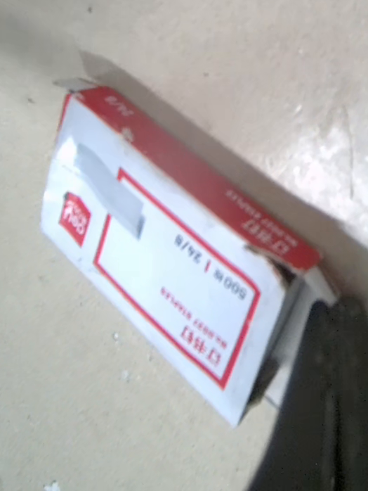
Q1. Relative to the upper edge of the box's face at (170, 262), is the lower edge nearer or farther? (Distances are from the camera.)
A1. Farther

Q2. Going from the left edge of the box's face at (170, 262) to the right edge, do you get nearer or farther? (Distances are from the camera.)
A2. Nearer

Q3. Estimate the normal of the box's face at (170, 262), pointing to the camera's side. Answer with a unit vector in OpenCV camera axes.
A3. (-0.66, 0.36, -0.66)

